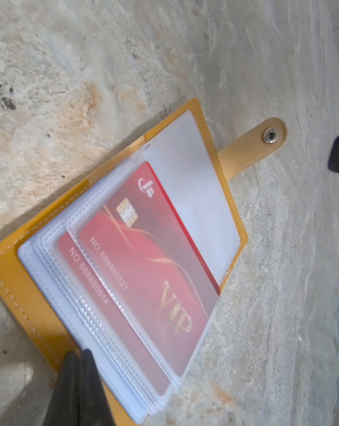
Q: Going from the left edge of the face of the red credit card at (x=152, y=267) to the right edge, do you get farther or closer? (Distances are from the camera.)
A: farther
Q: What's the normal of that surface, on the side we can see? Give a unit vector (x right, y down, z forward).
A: x=0.80, y=-0.16, z=-0.58
